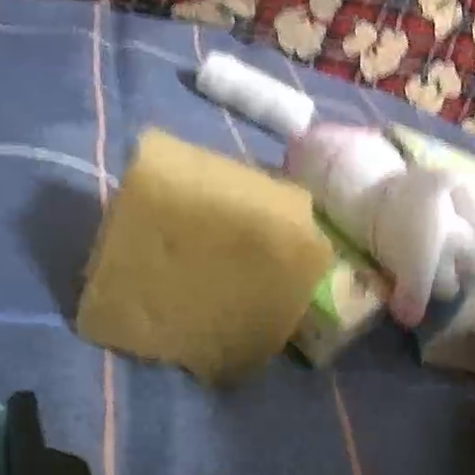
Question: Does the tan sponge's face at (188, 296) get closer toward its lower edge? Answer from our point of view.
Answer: no

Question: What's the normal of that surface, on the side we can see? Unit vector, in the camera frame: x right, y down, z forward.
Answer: [0.05, 0.43, -0.90]

